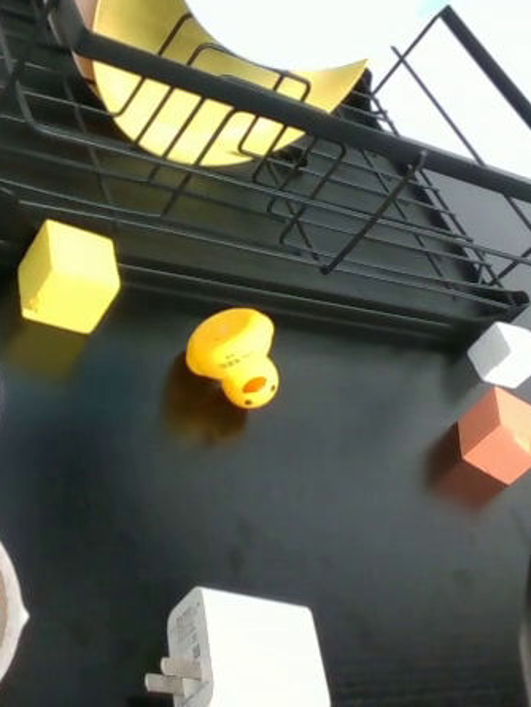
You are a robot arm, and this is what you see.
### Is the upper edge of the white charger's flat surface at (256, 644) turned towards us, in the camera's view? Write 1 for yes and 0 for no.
0

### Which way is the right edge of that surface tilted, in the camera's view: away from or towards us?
Away from us

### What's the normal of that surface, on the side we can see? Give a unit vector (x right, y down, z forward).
[0.52, -0.64, -0.56]

